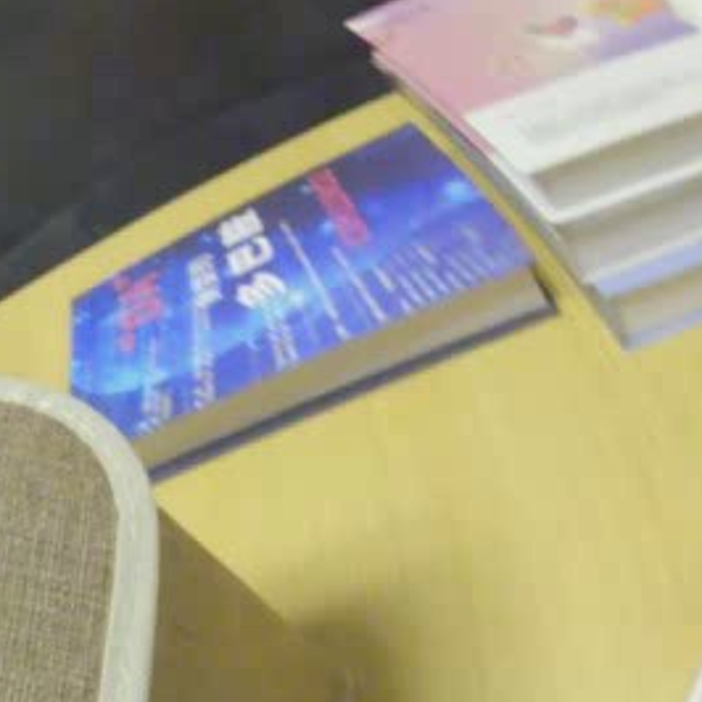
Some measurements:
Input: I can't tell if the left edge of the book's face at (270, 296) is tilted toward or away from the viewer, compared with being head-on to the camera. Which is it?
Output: away
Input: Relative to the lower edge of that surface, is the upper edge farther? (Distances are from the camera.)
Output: yes
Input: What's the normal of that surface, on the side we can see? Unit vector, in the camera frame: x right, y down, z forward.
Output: [-0.44, -0.63, -0.64]
